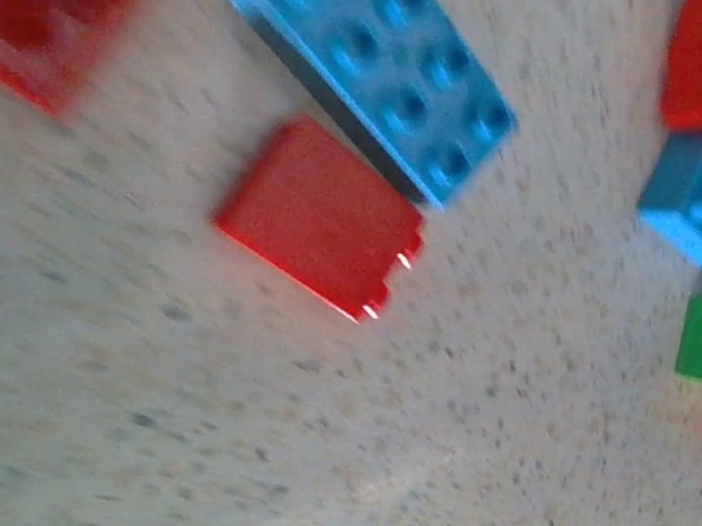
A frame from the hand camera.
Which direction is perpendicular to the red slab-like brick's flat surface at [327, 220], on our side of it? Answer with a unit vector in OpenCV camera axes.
(0.31, 0.07, -0.95)
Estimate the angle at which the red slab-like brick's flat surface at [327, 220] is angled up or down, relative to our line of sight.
0 degrees
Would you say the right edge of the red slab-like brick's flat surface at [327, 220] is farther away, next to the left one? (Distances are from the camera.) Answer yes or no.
yes
